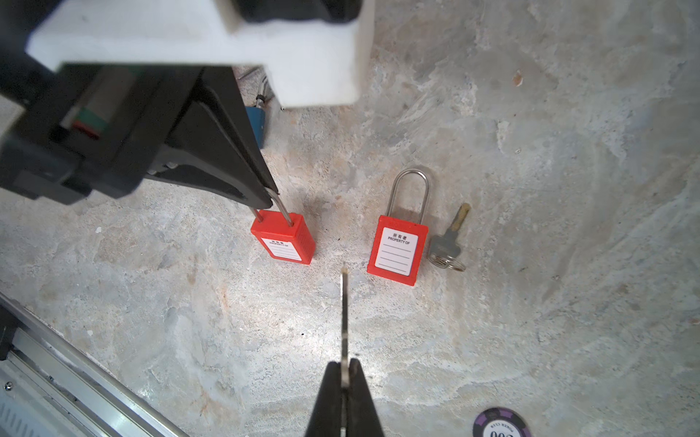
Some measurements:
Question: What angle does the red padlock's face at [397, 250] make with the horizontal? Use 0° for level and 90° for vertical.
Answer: 0°

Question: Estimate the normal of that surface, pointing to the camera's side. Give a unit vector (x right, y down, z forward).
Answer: [-0.17, -0.09, -0.98]

